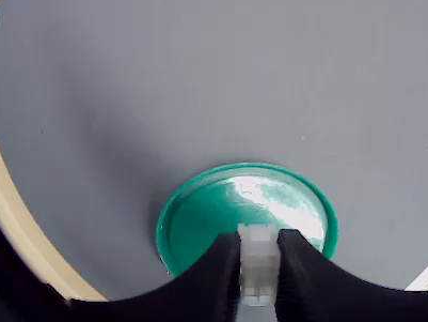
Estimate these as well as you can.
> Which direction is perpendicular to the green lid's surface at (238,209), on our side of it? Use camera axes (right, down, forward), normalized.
(-0.03, 0.14, -0.99)
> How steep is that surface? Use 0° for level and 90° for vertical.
3°
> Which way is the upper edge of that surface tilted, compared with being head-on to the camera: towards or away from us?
towards us
